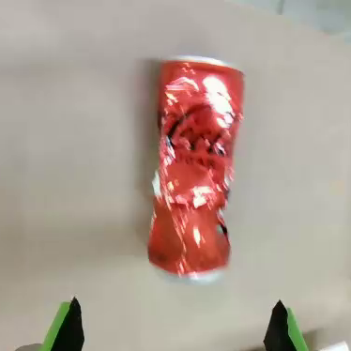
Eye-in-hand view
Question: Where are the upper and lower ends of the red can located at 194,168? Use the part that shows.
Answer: 203,59 and 183,276

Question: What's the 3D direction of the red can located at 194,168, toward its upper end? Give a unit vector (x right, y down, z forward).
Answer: x=0.08, y=-0.98, z=-0.17

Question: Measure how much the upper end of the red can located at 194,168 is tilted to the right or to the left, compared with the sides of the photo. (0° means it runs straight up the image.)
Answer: right by 5°

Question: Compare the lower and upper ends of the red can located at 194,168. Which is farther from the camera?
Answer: lower

